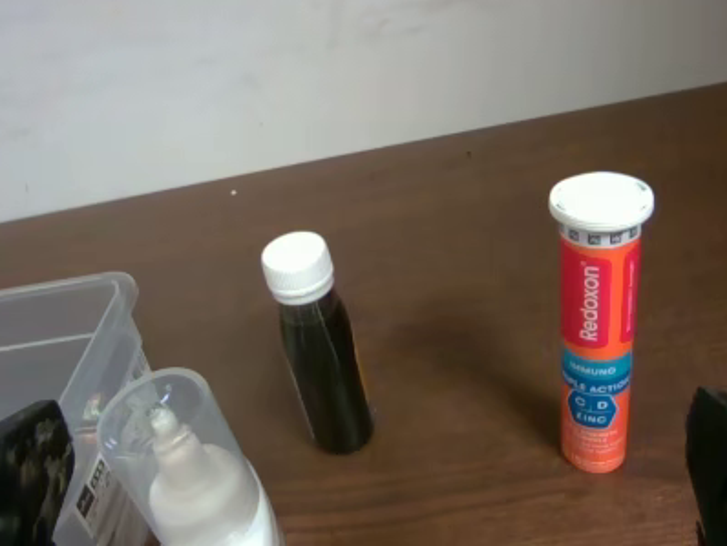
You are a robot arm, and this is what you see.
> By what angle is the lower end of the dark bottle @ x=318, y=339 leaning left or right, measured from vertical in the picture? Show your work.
Ends: lower x=352, y=451; upper x=286, y=234
Result: 17° right
